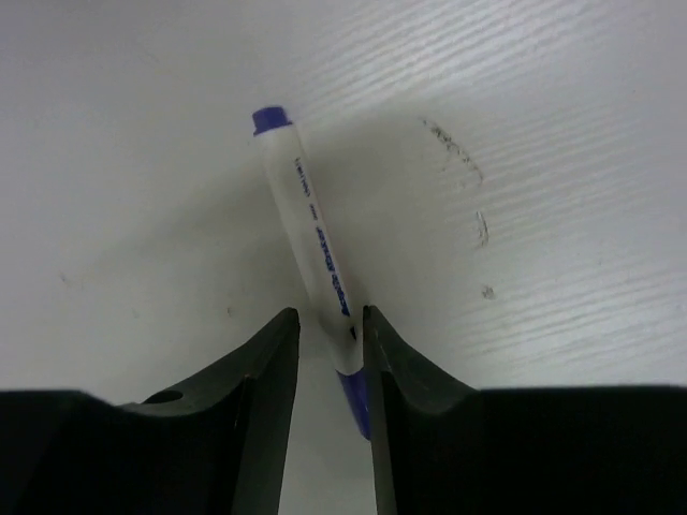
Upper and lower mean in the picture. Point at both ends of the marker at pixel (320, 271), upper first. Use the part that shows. (267, 106) and (373, 437)
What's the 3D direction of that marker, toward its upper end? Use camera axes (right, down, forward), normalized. [-0.28, -0.94, -0.21]
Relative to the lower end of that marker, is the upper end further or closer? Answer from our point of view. Closer.
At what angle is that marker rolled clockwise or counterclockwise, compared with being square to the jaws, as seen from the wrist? CCW by 19 degrees.
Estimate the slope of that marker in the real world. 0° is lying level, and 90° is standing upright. 3 degrees.
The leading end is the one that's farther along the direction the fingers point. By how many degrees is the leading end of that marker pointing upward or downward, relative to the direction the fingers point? Up by 53 degrees.
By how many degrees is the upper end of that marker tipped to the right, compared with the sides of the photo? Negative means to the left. -18
